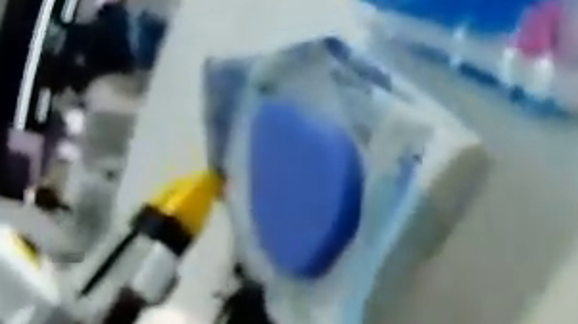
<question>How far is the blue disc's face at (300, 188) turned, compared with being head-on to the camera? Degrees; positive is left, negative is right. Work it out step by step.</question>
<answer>Normal (right, down, forward): [-0.87, -0.15, -0.48]
Result: 59</answer>
